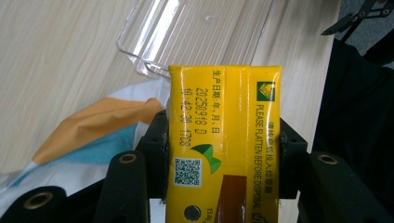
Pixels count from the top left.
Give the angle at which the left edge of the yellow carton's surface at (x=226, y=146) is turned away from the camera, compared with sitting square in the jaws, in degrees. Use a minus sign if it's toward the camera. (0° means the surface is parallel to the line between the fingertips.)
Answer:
1
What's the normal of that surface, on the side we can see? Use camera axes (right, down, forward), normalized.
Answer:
(-0.02, -0.02, -1.00)
